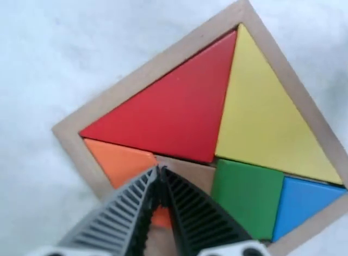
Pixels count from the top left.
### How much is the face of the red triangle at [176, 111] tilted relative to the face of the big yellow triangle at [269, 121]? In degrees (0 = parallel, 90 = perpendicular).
2 degrees

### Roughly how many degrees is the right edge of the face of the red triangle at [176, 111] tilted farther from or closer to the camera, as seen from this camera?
farther by 1 degree

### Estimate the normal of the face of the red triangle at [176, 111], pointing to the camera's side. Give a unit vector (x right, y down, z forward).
[0.01, 0.01, -1.00]

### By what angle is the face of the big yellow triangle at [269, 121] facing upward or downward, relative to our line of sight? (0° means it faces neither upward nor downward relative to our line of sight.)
0 degrees

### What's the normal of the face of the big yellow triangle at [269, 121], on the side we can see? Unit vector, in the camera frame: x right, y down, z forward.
[0.05, 0.02, -1.00]

